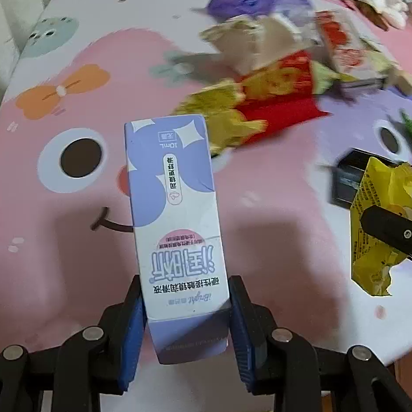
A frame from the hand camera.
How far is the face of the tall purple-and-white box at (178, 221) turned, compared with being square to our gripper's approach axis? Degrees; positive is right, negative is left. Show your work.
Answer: Normal (right, down, forward): [0.17, -0.16, -0.97]
Fingers: [-0.09, -0.23, 0.97]
Result: 4
